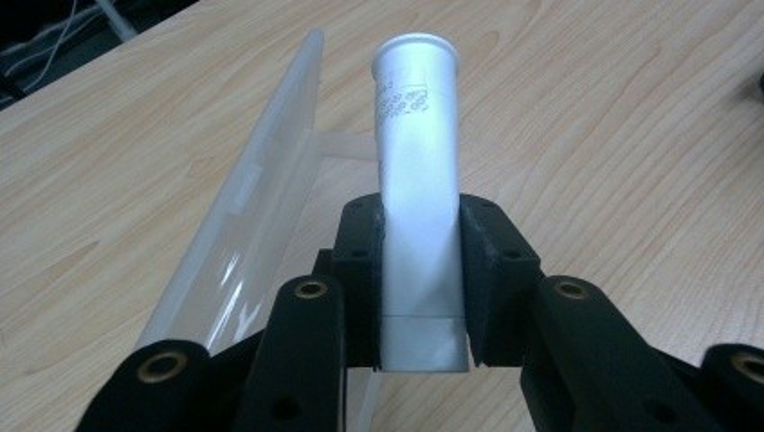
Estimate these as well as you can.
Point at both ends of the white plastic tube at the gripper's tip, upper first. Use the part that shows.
(x=420, y=34) and (x=422, y=371)
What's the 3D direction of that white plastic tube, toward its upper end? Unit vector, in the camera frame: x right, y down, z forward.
x=0.02, y=-0.97, z=0.25
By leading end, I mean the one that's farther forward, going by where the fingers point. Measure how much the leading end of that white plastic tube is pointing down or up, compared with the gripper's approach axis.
up by 58 degrees
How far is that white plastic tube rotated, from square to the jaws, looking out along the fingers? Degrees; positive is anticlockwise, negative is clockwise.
-1
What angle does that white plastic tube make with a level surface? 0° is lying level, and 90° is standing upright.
16 degrees
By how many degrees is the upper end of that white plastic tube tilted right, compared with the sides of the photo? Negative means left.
0
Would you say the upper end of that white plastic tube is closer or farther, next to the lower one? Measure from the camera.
farther
